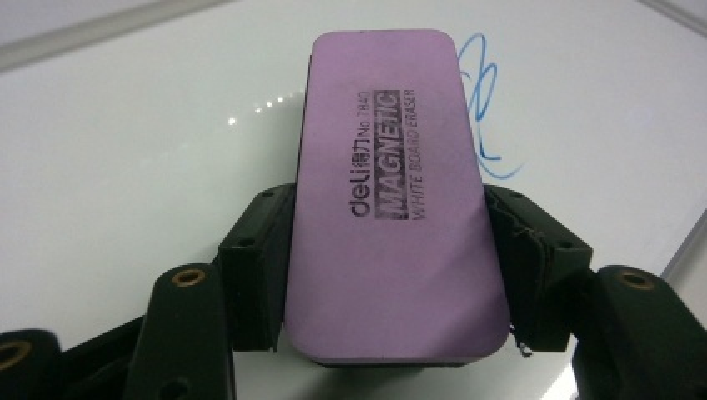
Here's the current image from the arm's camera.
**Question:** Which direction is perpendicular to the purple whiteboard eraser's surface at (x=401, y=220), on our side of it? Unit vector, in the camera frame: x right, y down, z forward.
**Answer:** [0.00, -0.45, -0.89]

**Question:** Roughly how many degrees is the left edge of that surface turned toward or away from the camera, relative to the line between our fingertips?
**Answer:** 0°

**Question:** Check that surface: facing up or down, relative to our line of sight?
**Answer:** Up

